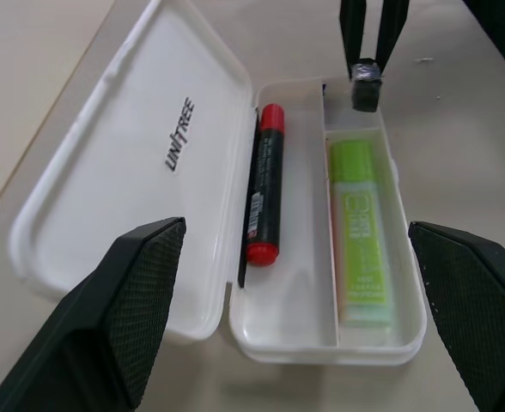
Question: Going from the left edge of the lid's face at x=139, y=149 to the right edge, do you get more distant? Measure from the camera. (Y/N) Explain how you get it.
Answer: Normal (right, down, forward): (0.84, -0.27, -0.47)
Result: Y

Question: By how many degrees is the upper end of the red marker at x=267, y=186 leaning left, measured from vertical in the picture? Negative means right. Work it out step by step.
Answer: Ends: upper x=274, y=104; lower x=261, y=265
Result: -5

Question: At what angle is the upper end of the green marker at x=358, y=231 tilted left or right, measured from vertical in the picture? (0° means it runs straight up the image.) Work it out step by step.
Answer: Ends: upper x=350, y=139; lower x=365, y=326
Result: Left by 5°

